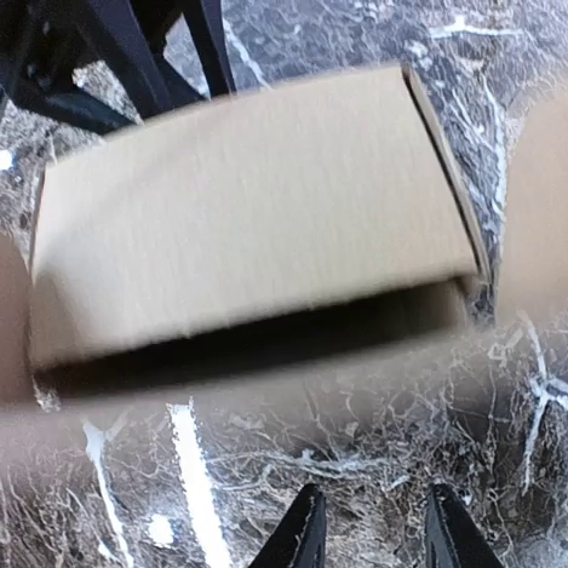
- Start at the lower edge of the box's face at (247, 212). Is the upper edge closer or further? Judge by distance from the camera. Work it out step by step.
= Normal (right, down, forward): (-0.16, -0.34, -0.93)
Result: further
